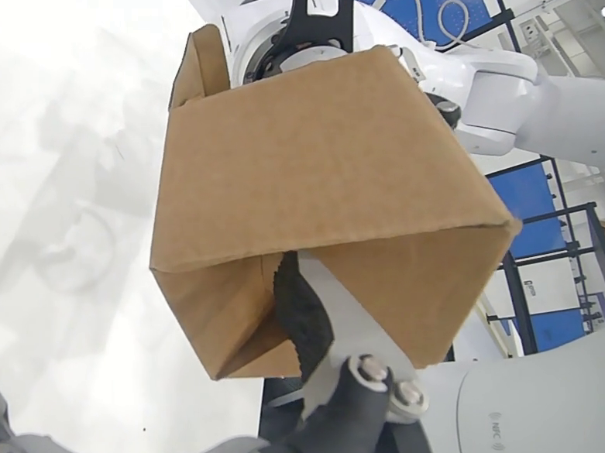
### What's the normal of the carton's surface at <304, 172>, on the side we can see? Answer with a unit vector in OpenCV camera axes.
x=-0.03, y=-0.57, z=-0.82

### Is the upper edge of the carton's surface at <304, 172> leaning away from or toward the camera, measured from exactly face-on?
Away.

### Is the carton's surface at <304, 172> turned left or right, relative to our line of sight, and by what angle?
Left by 3 deg.

